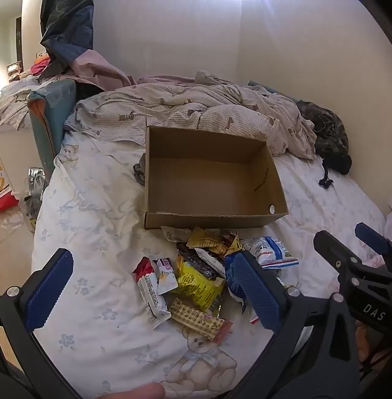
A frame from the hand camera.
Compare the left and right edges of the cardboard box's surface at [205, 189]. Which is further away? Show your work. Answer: Normal (right, down, forward): x=0.28, y=-0.41, z=-0.87
Result: The right edge
